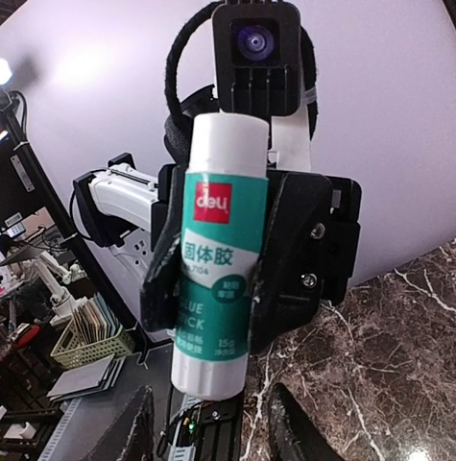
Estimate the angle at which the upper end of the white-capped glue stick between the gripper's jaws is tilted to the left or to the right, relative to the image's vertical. 6 degrees right
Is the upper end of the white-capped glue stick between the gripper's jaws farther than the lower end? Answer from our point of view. No
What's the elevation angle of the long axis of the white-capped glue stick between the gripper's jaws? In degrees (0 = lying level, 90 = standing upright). 55 degrees
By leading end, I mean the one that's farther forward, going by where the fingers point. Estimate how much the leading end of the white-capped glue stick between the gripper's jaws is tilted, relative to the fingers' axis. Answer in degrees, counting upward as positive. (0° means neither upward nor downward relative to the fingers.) 69
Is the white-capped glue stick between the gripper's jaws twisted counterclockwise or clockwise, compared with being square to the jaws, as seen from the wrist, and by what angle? 6 degrees CW
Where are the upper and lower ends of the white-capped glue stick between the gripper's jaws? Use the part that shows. (232, 113) and (203, 399)
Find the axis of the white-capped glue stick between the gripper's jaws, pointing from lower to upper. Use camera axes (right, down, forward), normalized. x=0.10, y=-0.99, z=-0.07
